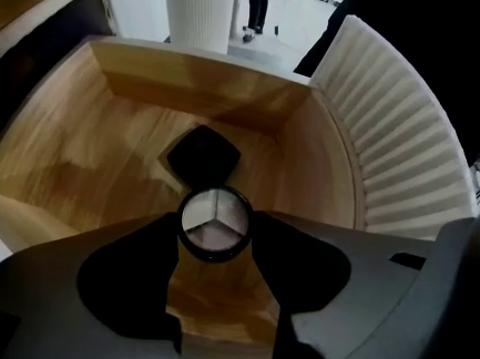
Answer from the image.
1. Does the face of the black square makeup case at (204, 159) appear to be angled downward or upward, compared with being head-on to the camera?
upward
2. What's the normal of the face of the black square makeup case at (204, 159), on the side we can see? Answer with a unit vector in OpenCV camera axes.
x=0.27, y=-0.24, z=-0.93
